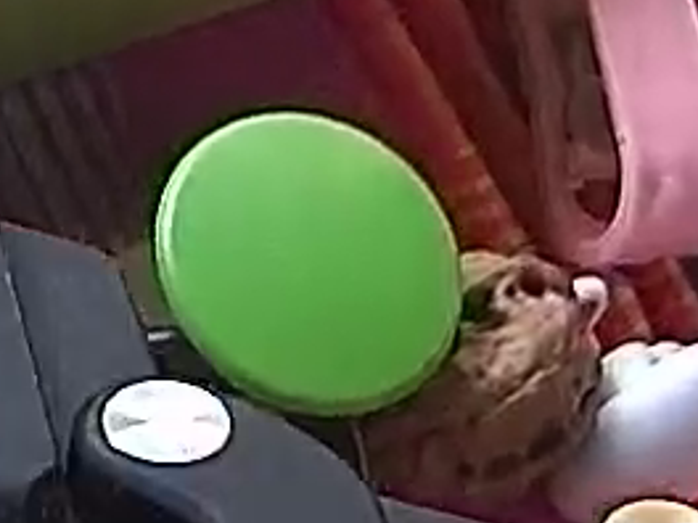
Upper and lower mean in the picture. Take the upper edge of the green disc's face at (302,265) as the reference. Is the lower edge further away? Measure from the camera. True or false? false
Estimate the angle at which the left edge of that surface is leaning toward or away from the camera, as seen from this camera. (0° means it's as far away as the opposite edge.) toward by 26°
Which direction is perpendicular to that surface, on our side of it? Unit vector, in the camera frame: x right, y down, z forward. (0.41, -0.42, -0.81)
